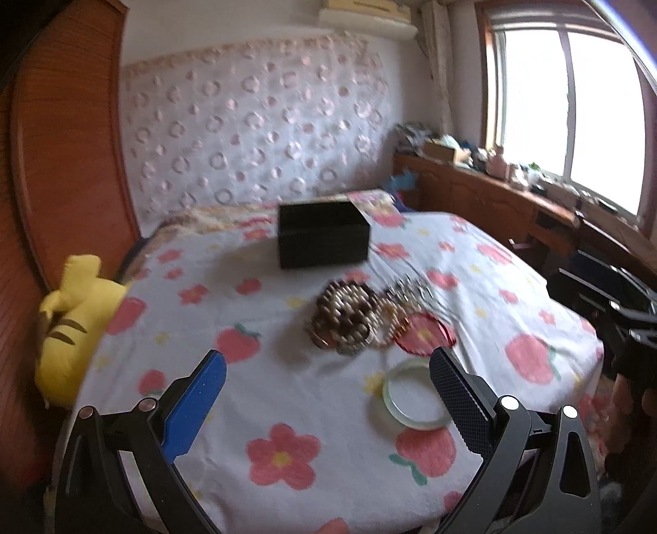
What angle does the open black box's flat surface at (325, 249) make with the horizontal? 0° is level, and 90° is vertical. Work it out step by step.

Normal (right, down, forward): (0.16, 0.52, -0.84)
Up: (-0.01, -0.85, -0.53)
Result: 90°

